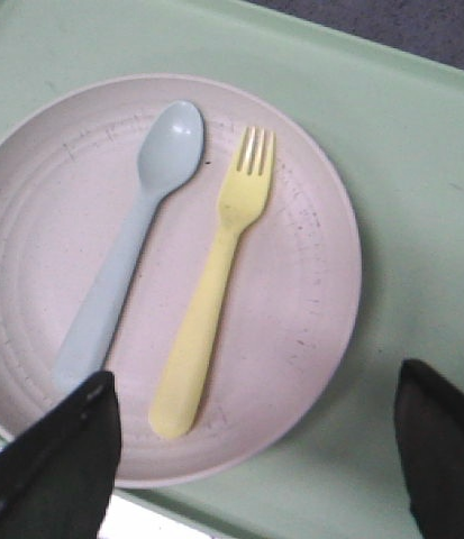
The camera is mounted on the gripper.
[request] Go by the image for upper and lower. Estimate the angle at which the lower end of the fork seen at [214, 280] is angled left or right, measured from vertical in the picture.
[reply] 18 degrees left
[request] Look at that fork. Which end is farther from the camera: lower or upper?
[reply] the upper end
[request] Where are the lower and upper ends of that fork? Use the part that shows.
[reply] [163, 437] and [262, 129]
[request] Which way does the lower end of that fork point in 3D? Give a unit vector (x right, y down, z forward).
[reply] x=-0.29, y=0.93, z=-0.22
